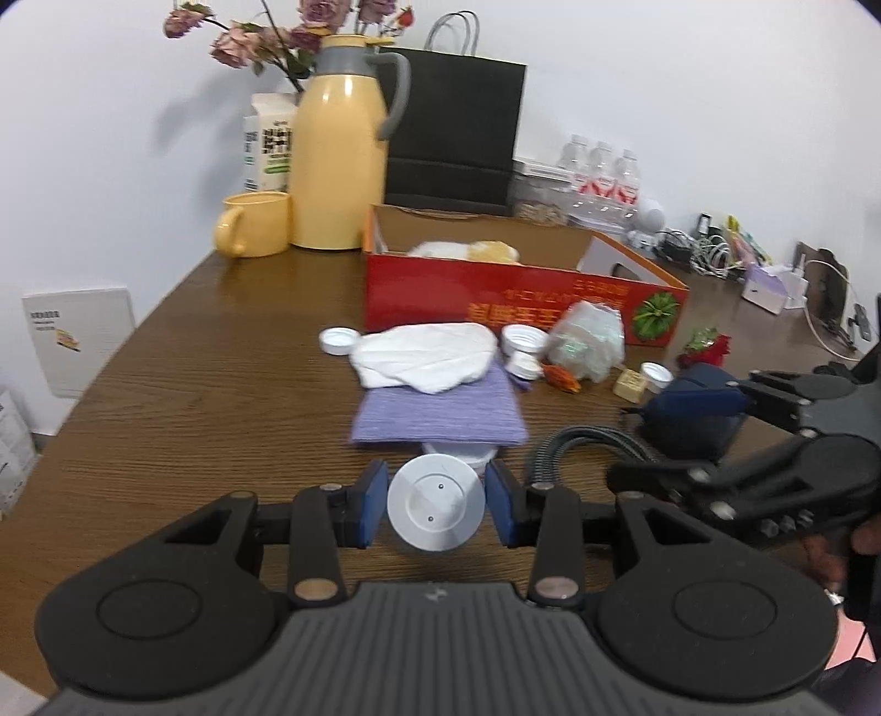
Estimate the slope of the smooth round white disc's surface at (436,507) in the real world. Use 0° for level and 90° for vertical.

35 degrees

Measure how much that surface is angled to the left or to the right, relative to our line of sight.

2 degrees to the left

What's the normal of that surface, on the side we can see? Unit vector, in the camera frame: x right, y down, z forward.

(-0.03, -0.43, -0.90)

